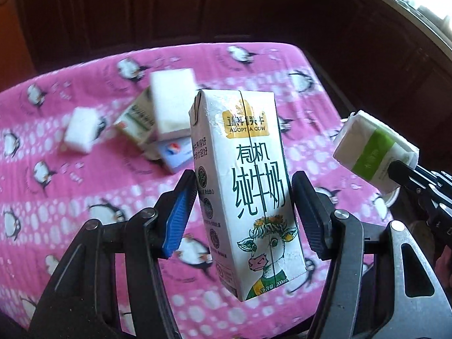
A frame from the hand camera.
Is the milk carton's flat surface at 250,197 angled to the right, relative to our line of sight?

Yes

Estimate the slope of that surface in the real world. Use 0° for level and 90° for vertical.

21 degrees

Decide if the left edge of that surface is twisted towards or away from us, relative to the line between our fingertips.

Towards us

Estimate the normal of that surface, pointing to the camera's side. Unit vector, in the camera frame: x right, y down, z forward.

(0.30, -0.09, -0.95)

